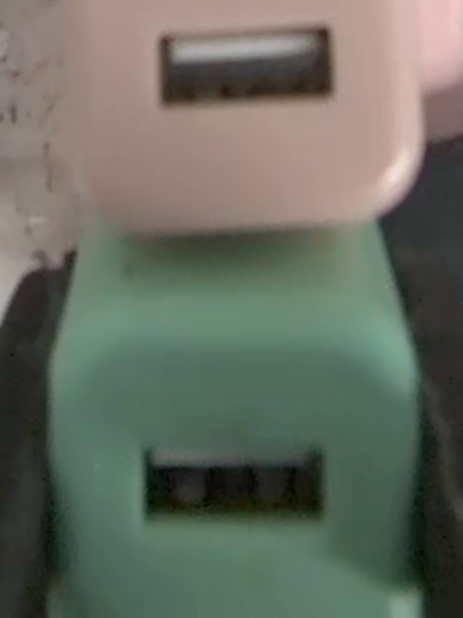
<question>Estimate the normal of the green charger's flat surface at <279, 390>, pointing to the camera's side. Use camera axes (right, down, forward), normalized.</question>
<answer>x=0.02, y=0.46, z=-0.89</answer>
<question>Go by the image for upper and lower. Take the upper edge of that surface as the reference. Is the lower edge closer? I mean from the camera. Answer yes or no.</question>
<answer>no</answer>
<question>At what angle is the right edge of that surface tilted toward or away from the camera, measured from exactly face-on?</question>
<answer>away from the camera by 4°</answer>
